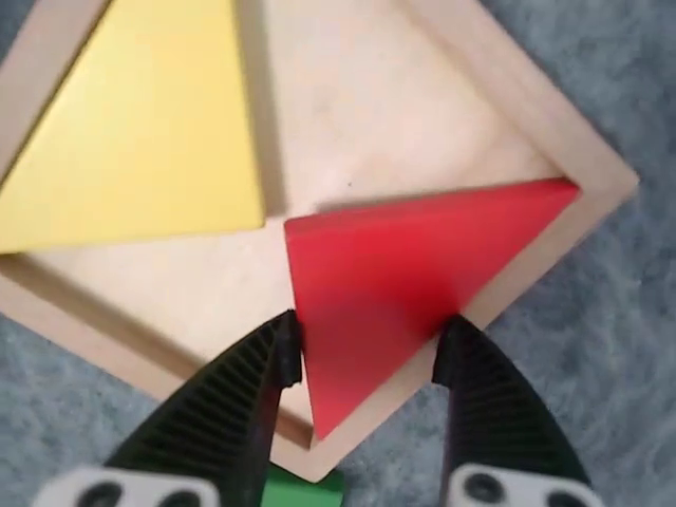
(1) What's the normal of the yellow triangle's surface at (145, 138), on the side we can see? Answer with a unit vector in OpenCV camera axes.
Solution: [0.01, 0.42, -0.91]
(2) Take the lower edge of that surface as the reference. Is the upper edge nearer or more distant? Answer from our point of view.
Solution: Nearer.
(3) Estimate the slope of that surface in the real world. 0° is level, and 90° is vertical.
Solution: 2°.
